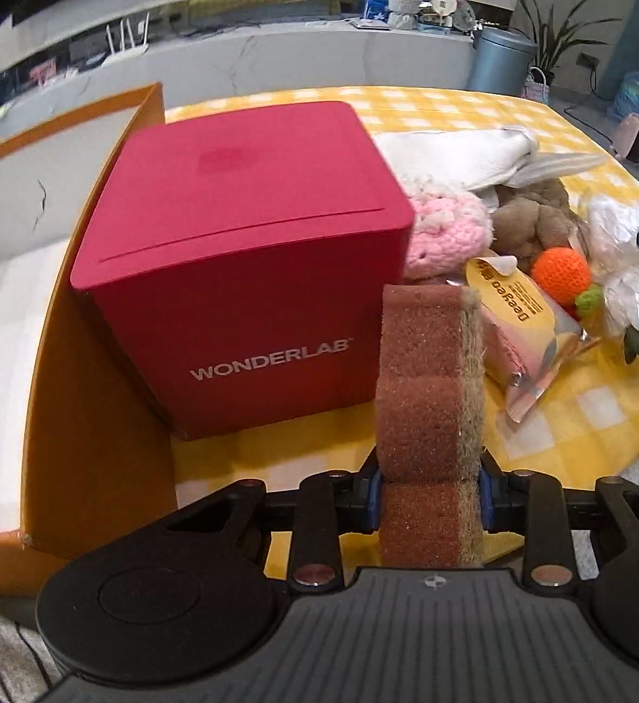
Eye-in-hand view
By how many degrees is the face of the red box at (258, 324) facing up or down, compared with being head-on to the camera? 50 degrees down
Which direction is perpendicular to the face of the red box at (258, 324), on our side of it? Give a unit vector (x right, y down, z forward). [0.22, 0.80, -0.57]
